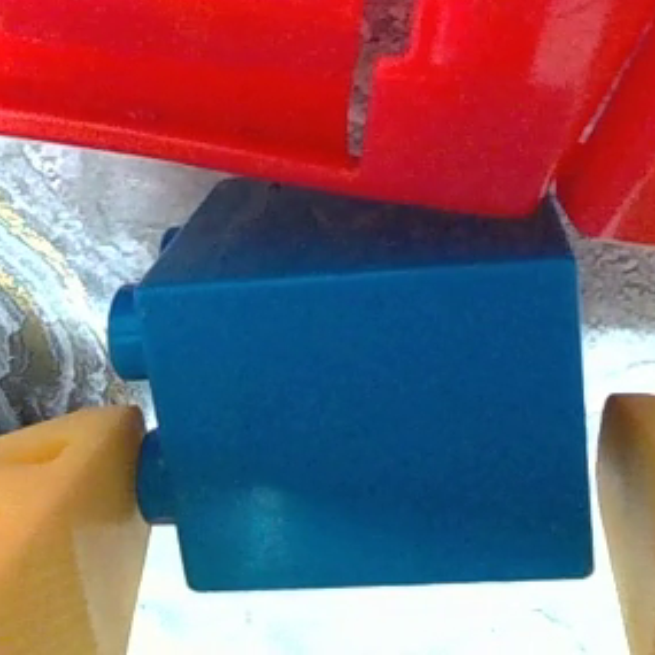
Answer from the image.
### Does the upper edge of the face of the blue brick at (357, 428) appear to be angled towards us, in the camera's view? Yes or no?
yes

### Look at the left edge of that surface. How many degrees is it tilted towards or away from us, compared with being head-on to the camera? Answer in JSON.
{"direction": "away", "degrees": 6}

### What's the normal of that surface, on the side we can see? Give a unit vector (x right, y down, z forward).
x=-0.12, y=0.43, z=-0.90

